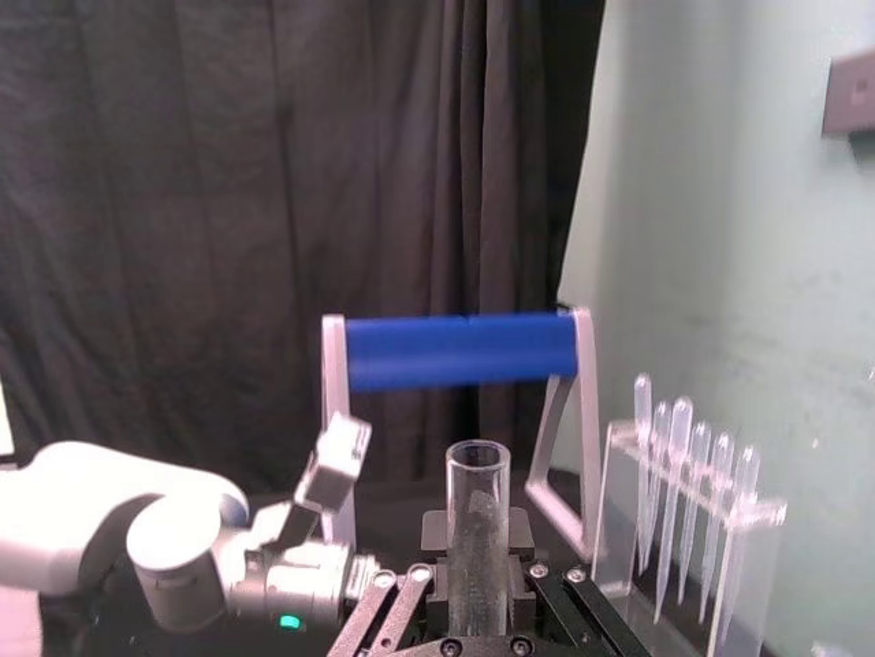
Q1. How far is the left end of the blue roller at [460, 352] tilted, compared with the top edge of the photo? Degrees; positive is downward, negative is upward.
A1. 3

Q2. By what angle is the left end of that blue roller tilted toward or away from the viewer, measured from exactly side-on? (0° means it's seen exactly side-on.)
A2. 20 deg toward the viewer.

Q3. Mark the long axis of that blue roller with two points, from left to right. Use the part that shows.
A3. [347, 359] and [575, 346]

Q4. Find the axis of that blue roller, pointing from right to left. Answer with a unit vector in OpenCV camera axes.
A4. [-0.96, 0.04, -0.29]

